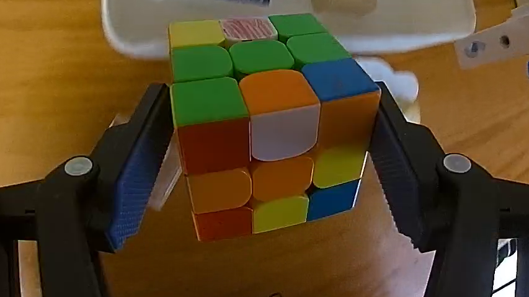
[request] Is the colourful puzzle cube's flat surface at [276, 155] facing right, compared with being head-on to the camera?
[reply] Yes
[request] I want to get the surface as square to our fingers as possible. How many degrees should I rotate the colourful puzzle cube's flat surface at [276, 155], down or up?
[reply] Turn it up by 2 deg
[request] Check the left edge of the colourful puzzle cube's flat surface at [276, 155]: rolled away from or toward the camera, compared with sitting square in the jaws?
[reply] Toward
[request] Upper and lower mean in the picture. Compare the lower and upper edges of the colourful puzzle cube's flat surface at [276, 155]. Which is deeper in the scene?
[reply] Lower
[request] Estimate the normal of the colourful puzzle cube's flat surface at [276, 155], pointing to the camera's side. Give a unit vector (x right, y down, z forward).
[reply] x=0.28, y=0.62, z=-0.73
